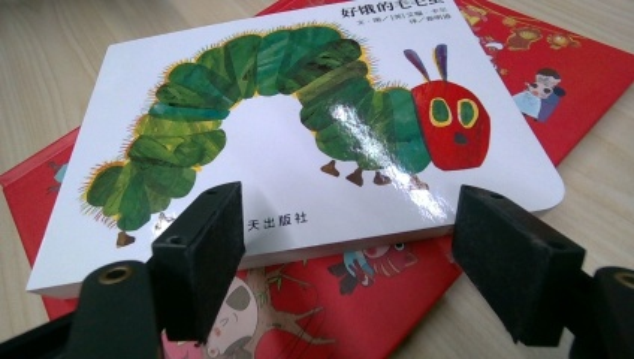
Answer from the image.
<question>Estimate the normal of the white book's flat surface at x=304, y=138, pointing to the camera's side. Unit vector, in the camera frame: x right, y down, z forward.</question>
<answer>[-0.09, -0.50, -0.86]</answer>
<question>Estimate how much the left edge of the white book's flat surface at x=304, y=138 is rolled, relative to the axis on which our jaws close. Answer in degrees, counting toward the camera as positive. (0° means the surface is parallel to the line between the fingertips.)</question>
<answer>-6</answer>
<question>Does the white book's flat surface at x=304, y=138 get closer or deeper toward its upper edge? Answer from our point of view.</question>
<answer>Deeper.</answer>
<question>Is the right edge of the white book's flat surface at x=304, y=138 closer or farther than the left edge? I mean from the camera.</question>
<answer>Closer.</answer>
